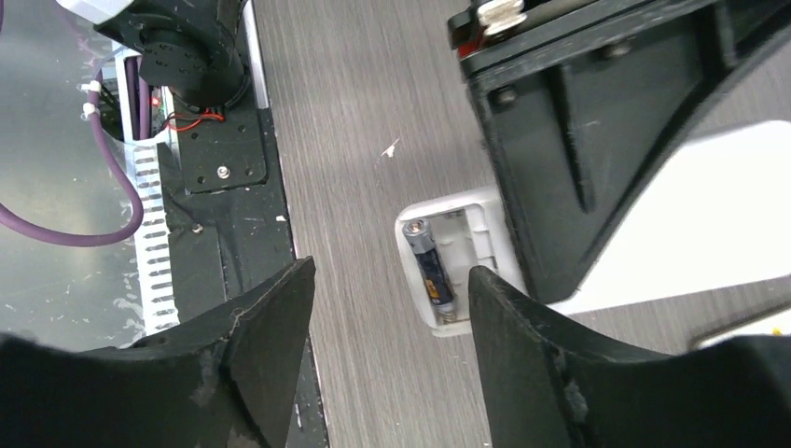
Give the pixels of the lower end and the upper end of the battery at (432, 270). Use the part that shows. (451, 322) and (414, 220)
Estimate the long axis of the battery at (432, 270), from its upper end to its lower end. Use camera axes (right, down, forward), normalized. x=0.32, y=0.83, z=0.45
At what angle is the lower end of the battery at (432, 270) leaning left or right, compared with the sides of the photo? right by 20°
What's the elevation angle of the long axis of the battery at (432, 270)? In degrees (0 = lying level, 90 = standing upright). 33°
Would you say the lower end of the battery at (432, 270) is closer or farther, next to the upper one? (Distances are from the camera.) farther
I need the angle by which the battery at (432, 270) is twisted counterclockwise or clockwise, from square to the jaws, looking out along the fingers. counterclockwise by 20°
